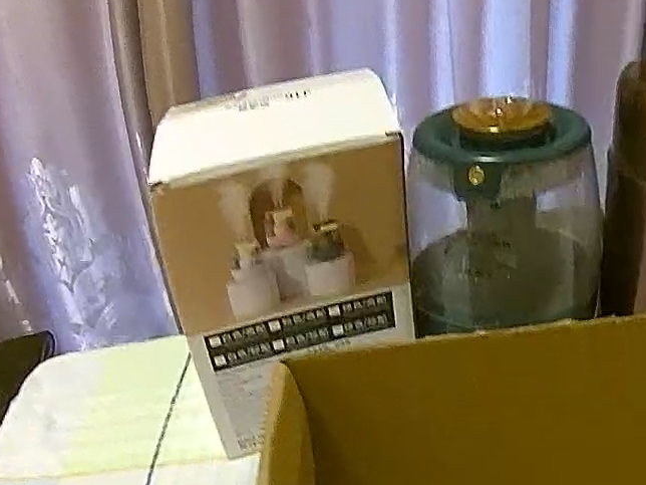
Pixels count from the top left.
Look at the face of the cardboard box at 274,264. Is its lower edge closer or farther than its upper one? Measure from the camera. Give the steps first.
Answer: Normal (right, down, forward): (0.10, 0.45, -0.89)
Result: Farther.
